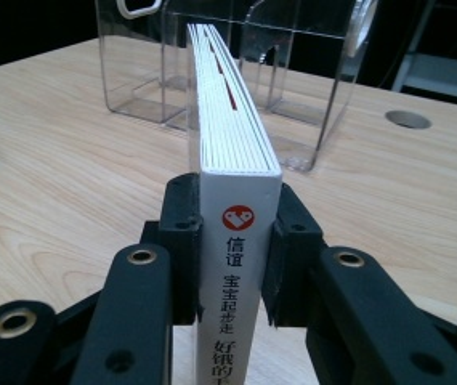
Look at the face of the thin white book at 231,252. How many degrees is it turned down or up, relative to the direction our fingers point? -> down by 11°
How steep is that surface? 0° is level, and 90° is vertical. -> 81°
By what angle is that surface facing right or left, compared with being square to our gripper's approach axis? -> right by 2°
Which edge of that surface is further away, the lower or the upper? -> the lower edge
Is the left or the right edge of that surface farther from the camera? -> the right edge
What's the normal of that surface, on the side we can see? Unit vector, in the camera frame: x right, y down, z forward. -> x=0.12, y=0.48, z=-0.87
